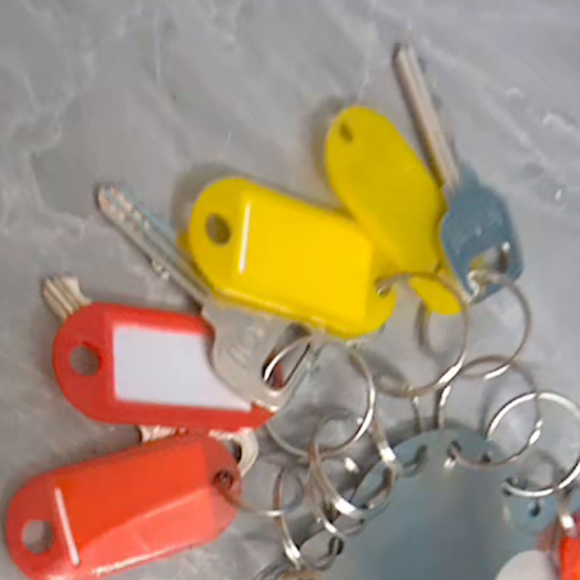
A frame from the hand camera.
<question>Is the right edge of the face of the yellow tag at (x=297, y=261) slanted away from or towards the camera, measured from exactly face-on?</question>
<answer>away</answer>
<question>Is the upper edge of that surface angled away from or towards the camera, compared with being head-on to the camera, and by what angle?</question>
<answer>away by 15 degrees</answer>
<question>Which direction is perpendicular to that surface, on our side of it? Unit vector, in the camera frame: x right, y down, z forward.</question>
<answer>x=0.49, y=-0.20, z=-0.85</answer>
